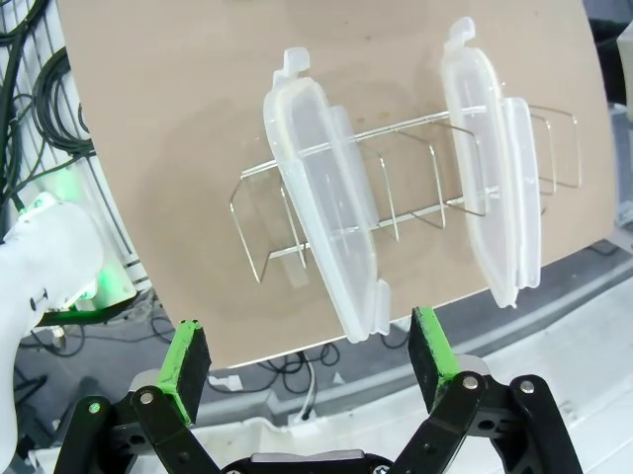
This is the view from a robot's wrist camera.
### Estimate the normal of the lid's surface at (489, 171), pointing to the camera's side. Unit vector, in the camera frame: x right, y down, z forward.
(-0.94, 0.18, 0.28)

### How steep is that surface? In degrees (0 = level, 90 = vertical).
74°.

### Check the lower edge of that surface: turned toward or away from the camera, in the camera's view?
Away from the camera.

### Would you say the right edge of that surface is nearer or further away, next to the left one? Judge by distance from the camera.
Nearer.

